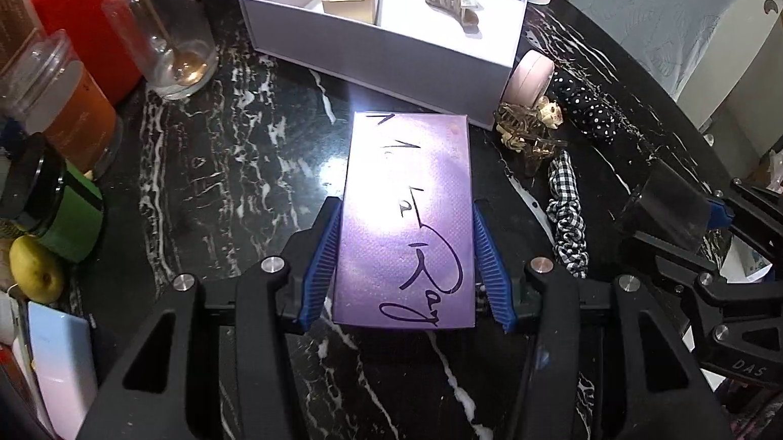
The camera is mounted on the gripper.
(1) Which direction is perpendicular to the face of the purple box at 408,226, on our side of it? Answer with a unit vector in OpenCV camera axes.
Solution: x=-0.01, y=-0.25, z=-0.97
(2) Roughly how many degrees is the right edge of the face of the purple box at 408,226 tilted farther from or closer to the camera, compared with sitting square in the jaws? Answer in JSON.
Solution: {"direction": "none", "degrees": 0}
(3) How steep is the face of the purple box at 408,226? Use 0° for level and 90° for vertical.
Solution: 6 degrees.
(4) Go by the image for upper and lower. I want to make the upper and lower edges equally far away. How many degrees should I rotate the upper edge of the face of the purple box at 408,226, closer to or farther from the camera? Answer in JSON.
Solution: {"turn": "closer", "degrees": 13}
